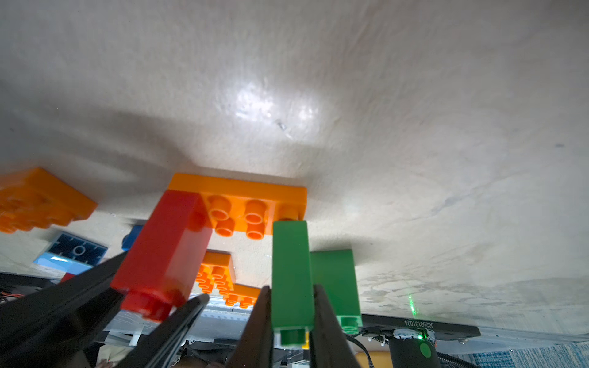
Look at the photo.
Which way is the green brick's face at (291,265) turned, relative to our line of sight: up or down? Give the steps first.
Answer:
Normal (right, down, forward): (0.02, -0.58, -0.81)
Result: up
